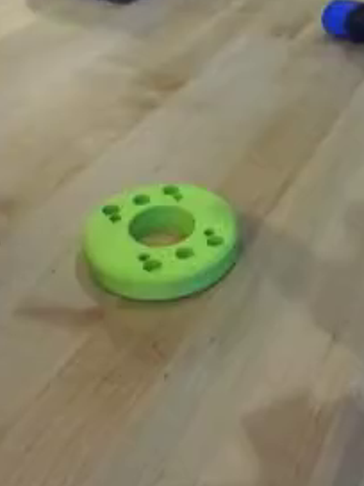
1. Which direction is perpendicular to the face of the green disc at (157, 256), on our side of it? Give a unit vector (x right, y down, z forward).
(-0.07, -0.74, -0.67)
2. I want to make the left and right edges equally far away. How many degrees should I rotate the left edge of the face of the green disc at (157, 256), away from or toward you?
turn it toward me by 8°
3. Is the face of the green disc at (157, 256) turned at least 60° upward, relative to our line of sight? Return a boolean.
false
